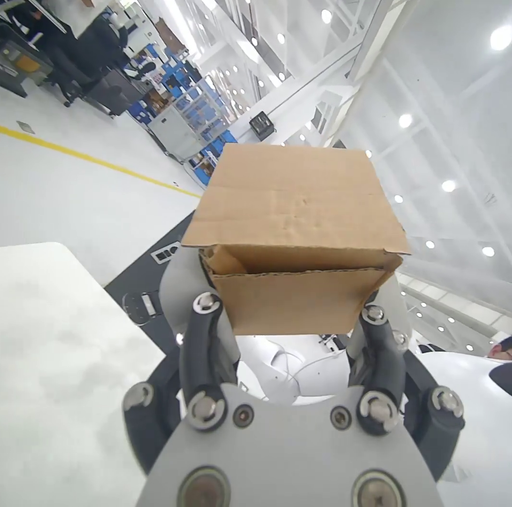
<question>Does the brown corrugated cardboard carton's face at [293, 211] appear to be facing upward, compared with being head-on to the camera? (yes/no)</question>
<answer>Yes</answer>
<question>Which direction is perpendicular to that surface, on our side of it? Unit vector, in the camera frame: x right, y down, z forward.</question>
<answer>[-0.09, -0.61, -0.78]</answer>
